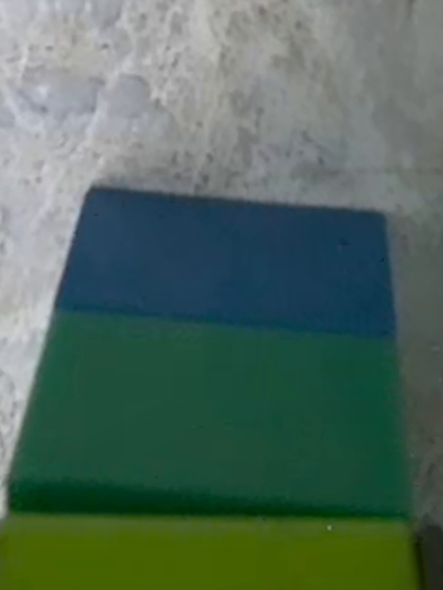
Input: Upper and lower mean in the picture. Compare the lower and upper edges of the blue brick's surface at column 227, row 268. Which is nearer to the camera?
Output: lower
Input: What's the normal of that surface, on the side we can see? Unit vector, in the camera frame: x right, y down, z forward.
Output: (0.06, -0.78, -0.62)
